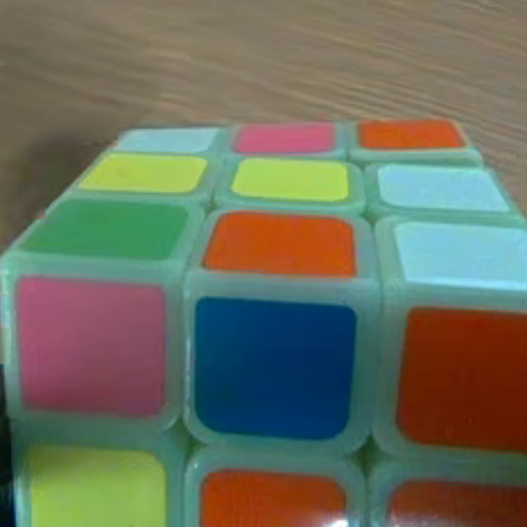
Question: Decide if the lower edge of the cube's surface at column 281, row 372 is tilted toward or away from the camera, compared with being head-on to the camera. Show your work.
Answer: Normal (right, down, forward): [-0.07, 0.43, -0.90]
Result: away from the camera

